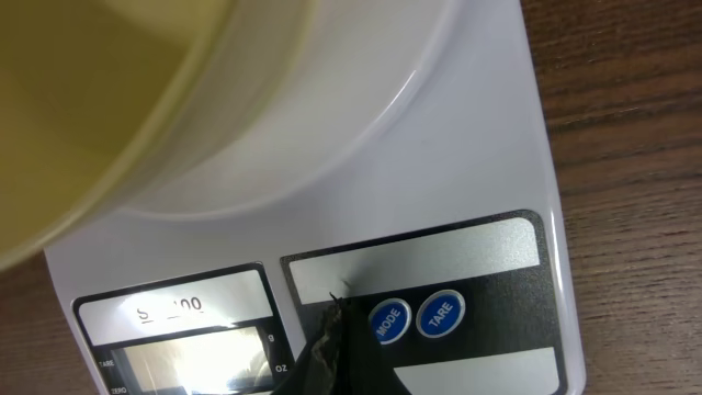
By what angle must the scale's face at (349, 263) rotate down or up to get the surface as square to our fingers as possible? turn it 15° down
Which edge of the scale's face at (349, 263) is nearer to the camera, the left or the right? right
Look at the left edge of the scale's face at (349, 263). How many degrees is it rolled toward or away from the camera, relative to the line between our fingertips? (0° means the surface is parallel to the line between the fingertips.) 8° away
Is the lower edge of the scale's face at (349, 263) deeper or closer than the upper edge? deeper
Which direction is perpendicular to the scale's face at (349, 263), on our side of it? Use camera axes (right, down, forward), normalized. [-0.15, 0.20, -0.97]
